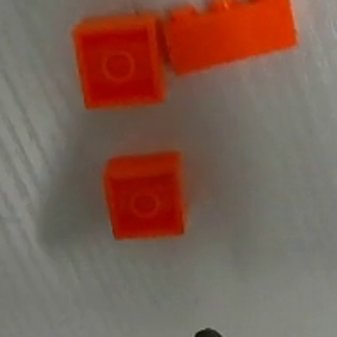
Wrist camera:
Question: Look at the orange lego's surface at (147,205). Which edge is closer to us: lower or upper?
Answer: Upper.

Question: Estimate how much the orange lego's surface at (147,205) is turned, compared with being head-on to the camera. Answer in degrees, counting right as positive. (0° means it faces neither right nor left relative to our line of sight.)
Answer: -7

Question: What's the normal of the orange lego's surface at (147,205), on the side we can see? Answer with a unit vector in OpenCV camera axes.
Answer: (-0.08, 0.35, -0.93)

